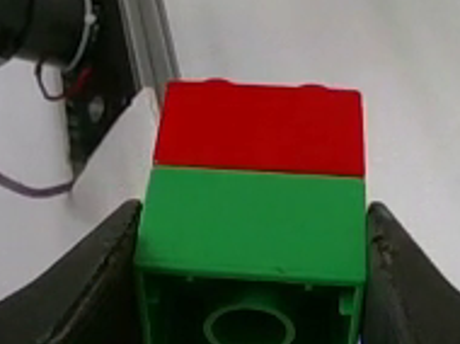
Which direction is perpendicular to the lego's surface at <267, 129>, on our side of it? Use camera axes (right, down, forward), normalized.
x=-0.02, y=-0.68, z=-0.74

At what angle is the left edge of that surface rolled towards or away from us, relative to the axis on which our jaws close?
towards us by 2°

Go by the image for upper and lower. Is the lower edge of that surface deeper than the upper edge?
no

